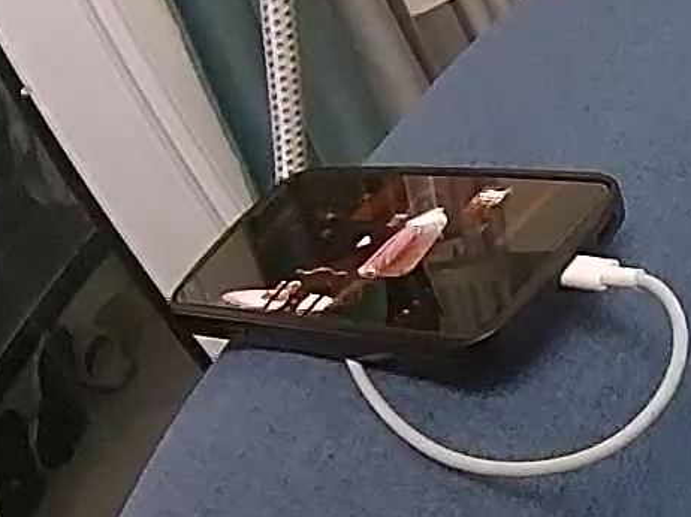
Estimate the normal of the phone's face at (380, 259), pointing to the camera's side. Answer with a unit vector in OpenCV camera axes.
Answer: (-0.42, -0.78, -0.46)
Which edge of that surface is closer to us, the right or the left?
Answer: The right edge.
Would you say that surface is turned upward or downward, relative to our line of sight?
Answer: Upward.
